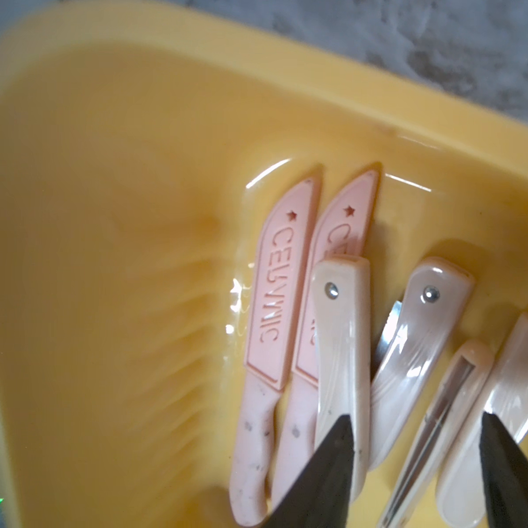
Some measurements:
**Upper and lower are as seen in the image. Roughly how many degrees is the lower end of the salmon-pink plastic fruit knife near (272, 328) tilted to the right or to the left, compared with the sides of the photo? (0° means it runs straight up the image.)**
To the left by 9°

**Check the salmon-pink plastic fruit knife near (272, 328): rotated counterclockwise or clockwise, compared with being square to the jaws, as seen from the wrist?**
Clockwise

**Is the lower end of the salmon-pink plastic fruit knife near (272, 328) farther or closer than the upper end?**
Farther

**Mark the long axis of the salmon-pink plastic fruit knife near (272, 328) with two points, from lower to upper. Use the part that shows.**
(241, 527) and (296, 171)

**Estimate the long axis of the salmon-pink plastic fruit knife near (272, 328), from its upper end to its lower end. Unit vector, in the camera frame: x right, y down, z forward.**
(-0.12, 0.92, 0.38)

